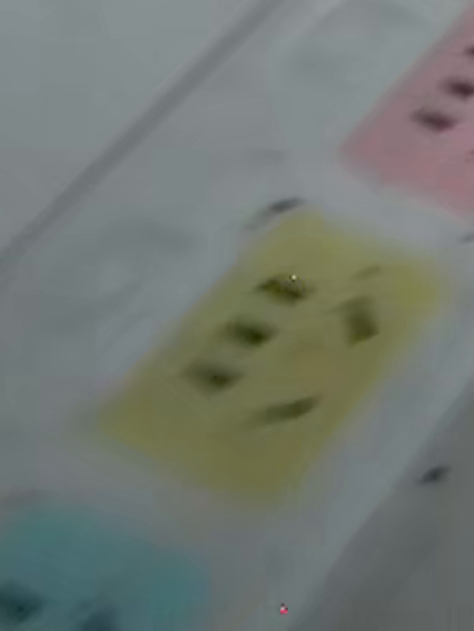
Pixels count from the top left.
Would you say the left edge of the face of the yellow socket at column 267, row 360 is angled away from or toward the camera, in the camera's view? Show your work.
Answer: Normal (right, down, forward): (-0.38, -0.31, -0.87)
Result: away from the camera
